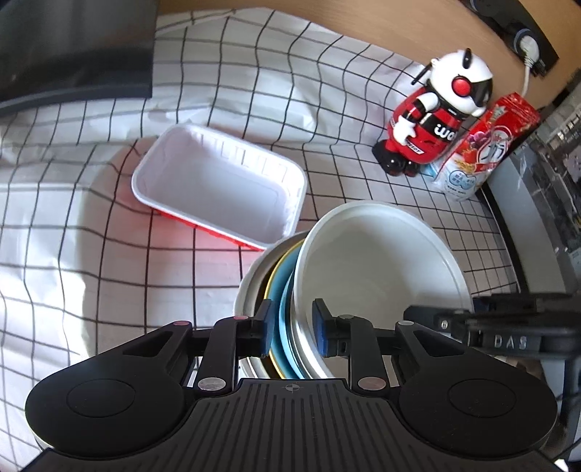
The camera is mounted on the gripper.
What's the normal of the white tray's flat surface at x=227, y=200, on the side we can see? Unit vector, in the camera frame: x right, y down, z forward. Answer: (0.32, -0.43, -0.84)
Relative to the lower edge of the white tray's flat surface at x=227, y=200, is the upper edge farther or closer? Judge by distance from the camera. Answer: farther
